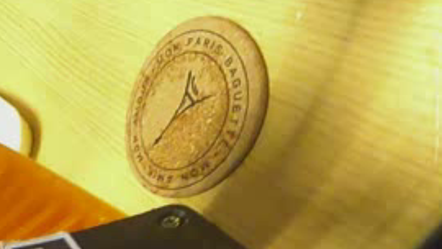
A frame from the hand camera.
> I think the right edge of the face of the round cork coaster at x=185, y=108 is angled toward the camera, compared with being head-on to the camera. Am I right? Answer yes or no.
yes
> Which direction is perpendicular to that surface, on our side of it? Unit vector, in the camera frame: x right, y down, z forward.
x=-0.66, y=0.02, z=-0.75
